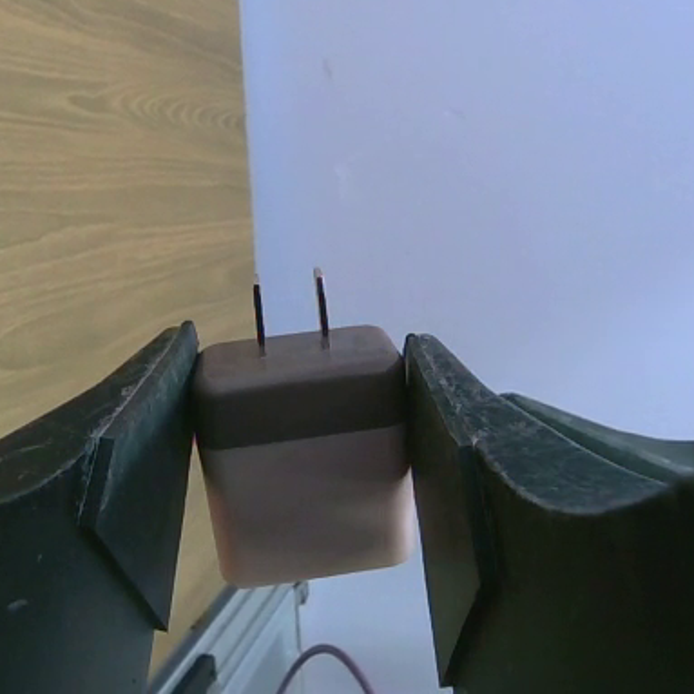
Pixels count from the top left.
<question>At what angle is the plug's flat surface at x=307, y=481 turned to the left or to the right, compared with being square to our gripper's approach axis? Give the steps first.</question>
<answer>Normal (right, down, forward): x=0.13, y=0.36, z=-0.93
Fingers: x=-0.02, y=-0.84, z=0.54
Result: 8 degrees to the right</answer>
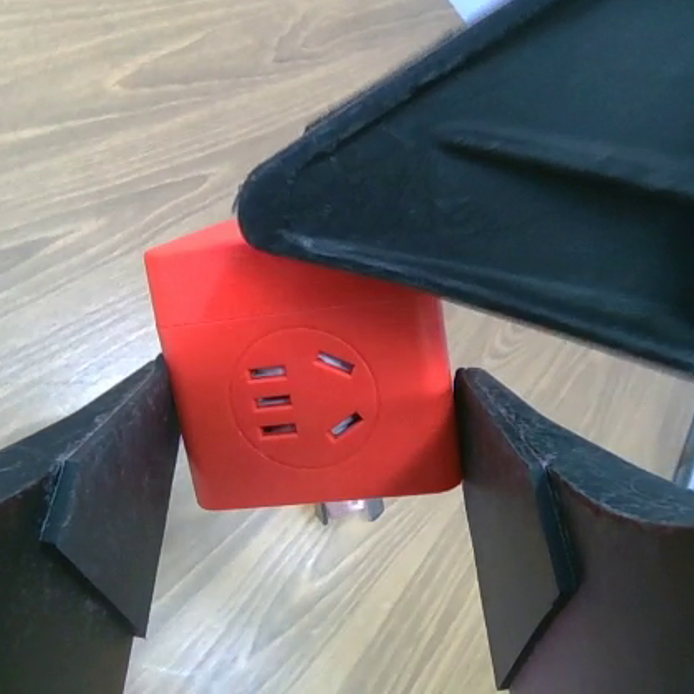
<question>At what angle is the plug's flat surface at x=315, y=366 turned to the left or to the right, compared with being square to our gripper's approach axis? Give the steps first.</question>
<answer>Normal (right, down, forward): x=-0.10, y=0.24, z=-0.97
Fingers: x=0.00, y=-0.82, z=0.58
Result: 7 degrees to the left</answer>
